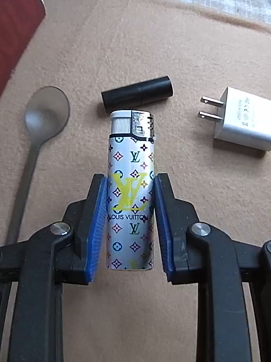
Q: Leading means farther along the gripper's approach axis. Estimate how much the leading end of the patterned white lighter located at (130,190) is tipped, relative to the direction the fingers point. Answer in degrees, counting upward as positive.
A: 57
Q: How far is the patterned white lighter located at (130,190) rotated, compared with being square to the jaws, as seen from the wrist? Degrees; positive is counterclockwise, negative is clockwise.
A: -2
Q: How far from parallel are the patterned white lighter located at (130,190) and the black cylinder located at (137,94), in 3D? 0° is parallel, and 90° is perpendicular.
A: 73°.
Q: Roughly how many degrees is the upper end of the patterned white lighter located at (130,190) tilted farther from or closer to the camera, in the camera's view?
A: Farther by 2°.
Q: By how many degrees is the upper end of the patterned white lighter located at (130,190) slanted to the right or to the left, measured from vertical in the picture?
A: Right by 2°.
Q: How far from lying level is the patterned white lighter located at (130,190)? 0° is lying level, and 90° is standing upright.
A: 7°.
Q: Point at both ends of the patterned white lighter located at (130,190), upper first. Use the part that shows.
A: (133,110) and (127,270)
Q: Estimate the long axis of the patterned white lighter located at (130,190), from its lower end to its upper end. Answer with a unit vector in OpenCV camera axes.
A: (0.03, -1.00, 0.06)
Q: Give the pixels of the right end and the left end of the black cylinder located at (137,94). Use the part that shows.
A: (172,86) and (103,103)
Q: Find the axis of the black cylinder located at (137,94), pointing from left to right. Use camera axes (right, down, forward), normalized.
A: (0.96, -0.27, 0.02)
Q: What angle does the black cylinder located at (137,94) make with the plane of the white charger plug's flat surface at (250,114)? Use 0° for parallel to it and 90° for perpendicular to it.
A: 2°.
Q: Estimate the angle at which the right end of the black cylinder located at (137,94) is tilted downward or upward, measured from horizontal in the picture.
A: Up by 14°.
